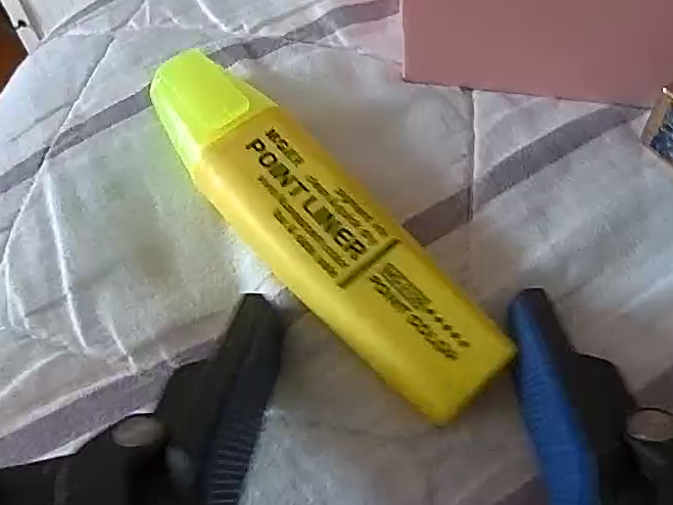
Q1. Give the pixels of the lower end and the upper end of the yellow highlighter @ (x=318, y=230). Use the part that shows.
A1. (x=476, y=393) and (x=166, y=60)

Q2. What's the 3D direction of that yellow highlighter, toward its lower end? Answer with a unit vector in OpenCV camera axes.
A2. x=0.64, y=0.69, z=-0.35

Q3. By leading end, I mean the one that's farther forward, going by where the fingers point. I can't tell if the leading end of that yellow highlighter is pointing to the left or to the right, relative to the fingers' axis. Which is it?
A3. left

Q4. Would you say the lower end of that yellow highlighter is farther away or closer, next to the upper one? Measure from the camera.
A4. closer

